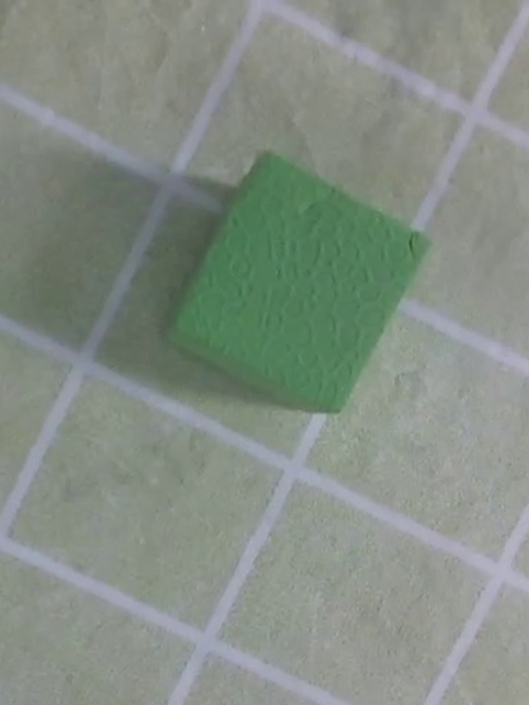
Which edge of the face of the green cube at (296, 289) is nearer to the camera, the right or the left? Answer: left
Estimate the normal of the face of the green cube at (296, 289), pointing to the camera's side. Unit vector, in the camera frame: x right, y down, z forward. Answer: [0.16, -0.06, -0.99]
